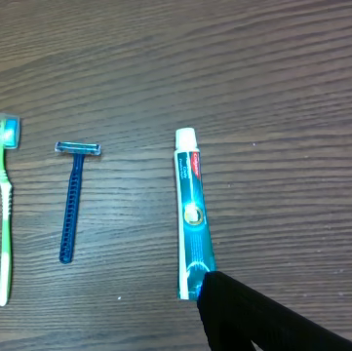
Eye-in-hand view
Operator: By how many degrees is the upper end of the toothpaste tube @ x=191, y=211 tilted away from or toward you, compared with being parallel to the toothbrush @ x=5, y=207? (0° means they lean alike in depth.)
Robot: 4° toward
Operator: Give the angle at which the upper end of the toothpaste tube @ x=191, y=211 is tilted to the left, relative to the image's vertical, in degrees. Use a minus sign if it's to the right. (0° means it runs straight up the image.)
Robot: 6
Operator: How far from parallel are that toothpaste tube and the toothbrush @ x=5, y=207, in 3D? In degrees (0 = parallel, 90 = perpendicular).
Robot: 4°
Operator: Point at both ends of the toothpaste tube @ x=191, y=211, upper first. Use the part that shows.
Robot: x=183, y=128 and x=200, y=300
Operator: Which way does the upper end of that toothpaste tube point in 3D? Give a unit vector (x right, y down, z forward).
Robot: [-0.09, -0.99, 0.12]
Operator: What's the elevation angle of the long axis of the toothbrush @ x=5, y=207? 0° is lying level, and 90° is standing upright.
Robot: 1°
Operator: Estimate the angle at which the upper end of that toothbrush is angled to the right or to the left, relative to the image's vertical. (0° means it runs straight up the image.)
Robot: 1° left
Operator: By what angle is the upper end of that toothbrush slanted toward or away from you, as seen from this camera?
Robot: 7° away
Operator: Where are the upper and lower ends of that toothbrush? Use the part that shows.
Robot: x=4, y=113 and x=7, y=306
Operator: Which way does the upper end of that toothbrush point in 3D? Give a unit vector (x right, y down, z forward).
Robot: [-0.12, -0.98, 0.18]
